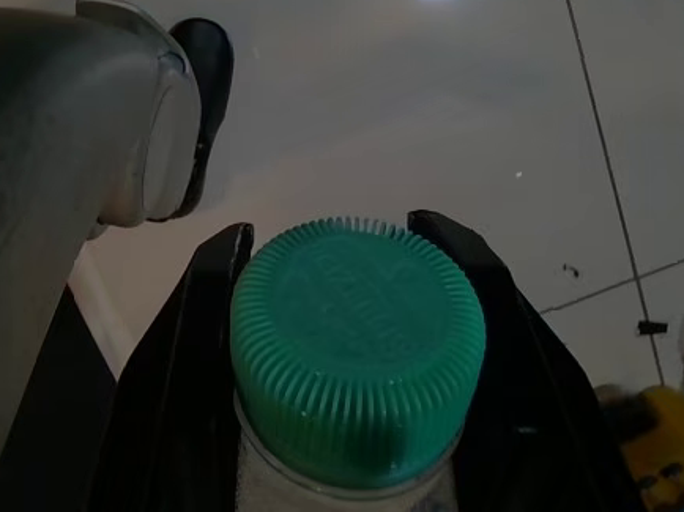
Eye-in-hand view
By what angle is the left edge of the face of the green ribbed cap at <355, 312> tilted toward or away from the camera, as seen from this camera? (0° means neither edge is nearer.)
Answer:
Toward by 7°
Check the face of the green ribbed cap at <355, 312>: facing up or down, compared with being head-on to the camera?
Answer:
Up
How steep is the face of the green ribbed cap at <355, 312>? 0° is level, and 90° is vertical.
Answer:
60°
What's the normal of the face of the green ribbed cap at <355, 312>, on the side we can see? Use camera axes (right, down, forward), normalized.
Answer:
[0.09, -0.63, -0.77]
